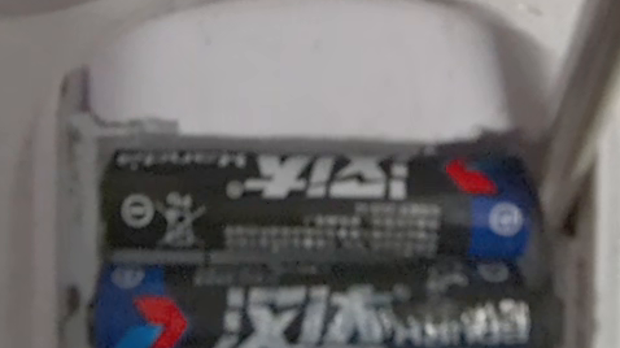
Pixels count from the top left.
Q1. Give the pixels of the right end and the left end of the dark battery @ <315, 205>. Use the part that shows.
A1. <535, 206> and <101, 205>

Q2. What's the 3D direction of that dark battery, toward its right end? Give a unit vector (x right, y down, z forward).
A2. x=1.00, y=-0.01, z=0.01

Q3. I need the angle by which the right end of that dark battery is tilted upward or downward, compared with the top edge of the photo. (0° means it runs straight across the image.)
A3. 0 degrees

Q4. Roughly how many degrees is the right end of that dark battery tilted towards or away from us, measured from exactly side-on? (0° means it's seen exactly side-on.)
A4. away by 1 degree

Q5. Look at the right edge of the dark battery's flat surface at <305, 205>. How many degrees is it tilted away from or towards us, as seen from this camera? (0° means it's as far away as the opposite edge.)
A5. 0 degrees

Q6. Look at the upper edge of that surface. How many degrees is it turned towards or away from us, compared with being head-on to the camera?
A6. 0 degrees

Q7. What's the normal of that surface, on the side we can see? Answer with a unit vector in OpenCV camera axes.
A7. x=0.01, y=-0.03, z=-1.00

